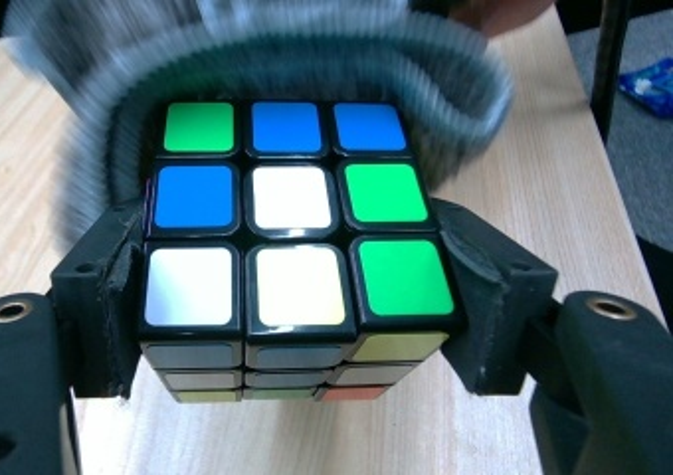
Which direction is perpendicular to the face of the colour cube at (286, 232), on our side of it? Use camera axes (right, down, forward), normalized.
[0.18, -0.50, -0.85]
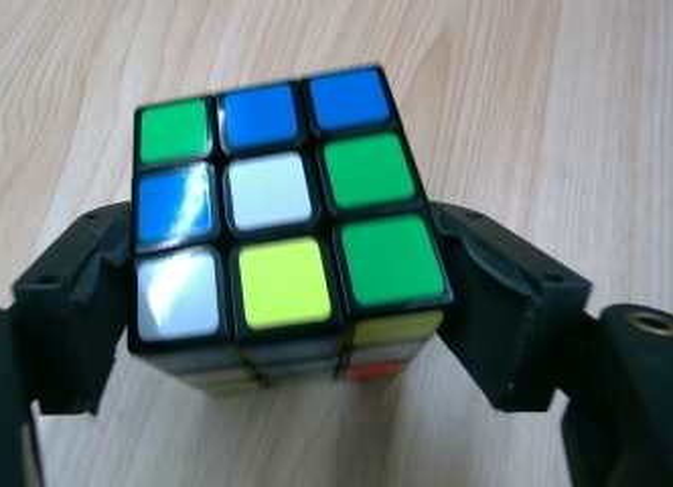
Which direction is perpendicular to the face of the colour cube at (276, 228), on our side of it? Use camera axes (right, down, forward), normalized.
[0.05, -0.41, -0.91]
